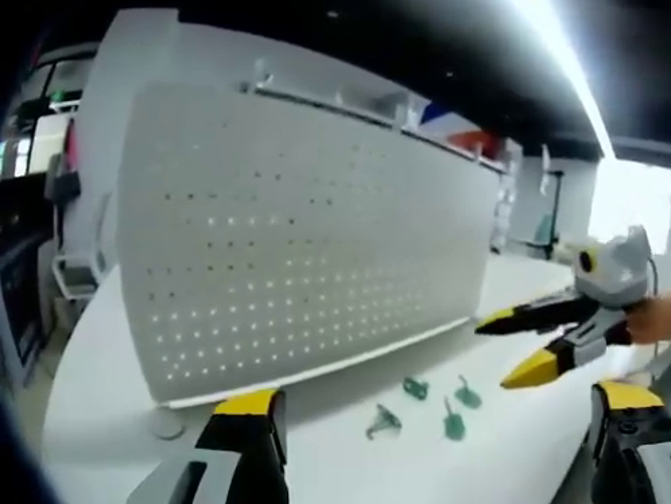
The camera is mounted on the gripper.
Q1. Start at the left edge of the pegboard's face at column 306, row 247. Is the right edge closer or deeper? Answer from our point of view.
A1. deeper

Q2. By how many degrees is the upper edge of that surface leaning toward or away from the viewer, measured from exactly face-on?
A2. 13° toward

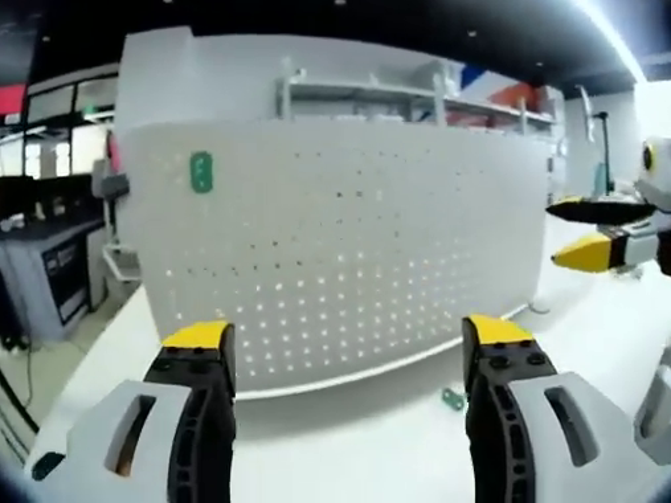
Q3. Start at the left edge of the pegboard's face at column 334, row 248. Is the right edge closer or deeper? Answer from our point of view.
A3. deeper

